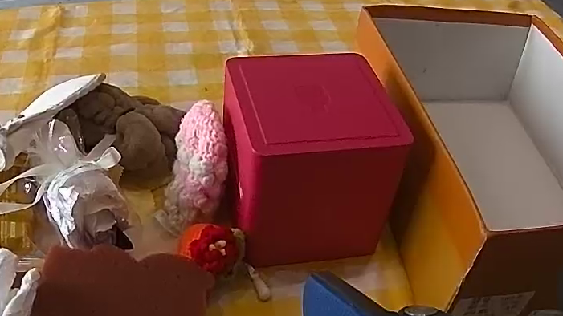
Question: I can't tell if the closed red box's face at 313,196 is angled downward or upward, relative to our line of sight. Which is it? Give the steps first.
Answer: Normal (right, down, forward): x=0.23, y=0.64, z=-0.73
Result: Downward.

